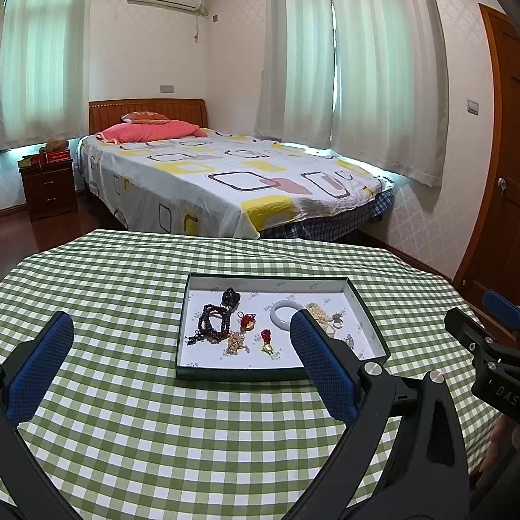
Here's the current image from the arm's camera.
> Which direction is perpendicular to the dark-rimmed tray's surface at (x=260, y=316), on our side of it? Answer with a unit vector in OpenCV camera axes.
[0.15, -0.84, -0.52]
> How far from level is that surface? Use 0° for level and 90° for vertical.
1 deg
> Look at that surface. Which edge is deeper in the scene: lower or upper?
Upper
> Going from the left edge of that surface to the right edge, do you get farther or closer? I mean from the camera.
Farther
